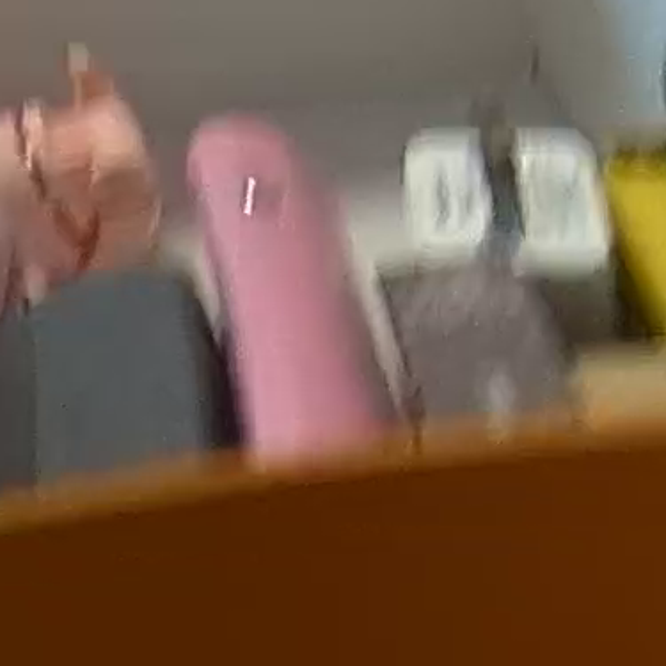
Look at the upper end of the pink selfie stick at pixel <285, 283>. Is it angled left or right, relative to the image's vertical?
left
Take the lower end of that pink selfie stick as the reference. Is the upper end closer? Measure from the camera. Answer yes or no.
no
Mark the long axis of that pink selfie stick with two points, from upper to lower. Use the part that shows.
<237, 115> and <324, 455>
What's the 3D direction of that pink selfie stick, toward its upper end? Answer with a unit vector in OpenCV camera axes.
[-0.14, -0.70, 0.71]
